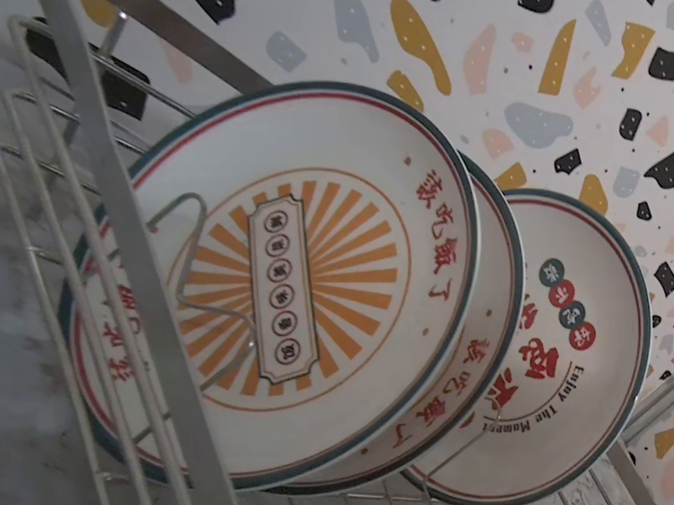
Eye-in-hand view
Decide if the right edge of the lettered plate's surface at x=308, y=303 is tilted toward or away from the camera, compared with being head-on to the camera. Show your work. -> Normal (right, down, forward): (-0.51, -0.55, -0.66)
Result: toward
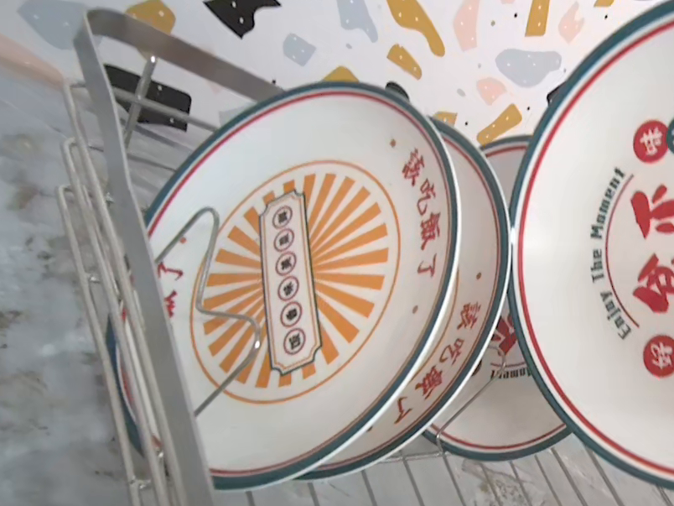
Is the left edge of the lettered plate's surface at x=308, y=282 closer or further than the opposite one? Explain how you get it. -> Normal (right, down, forward): (-0.60, -0.43, -0.67)
Result: further
